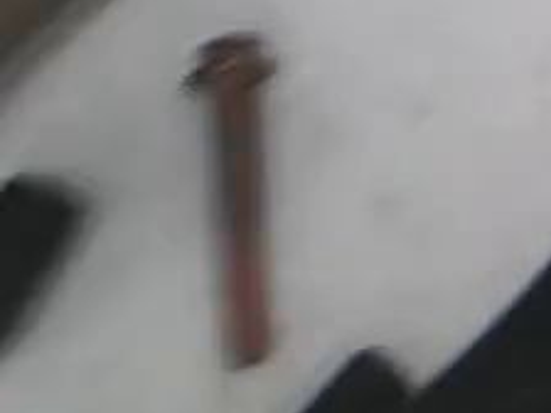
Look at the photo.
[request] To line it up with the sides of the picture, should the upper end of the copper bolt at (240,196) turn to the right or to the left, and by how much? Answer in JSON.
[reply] {"turn": "right", "degrees": 4}
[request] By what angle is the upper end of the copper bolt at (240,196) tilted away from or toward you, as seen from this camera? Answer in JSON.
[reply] {"direction": "away", "degrees": 19}
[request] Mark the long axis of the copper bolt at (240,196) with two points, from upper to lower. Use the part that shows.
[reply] (230,35) and (252,366)
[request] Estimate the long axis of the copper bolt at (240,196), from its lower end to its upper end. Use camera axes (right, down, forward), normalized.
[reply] [-0.12, -0.94, 0.30]
